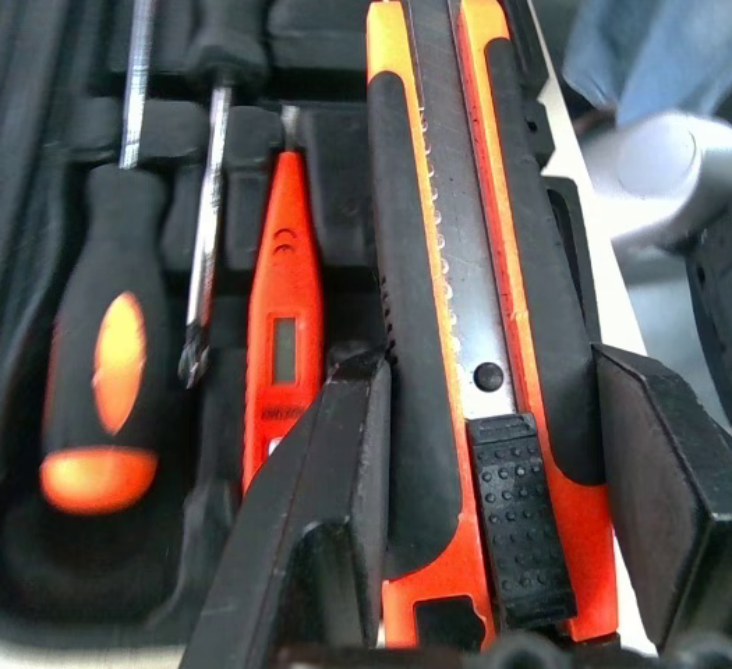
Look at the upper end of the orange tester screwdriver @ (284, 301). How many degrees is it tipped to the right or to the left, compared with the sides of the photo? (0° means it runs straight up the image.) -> 3° right
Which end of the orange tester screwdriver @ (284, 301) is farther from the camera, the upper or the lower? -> upper
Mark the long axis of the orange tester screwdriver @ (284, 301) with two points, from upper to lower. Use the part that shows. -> (295, 107) and (275, 489)
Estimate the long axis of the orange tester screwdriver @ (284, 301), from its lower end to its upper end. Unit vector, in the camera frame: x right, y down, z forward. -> x=-0.02, y=-0.90, z=0.44
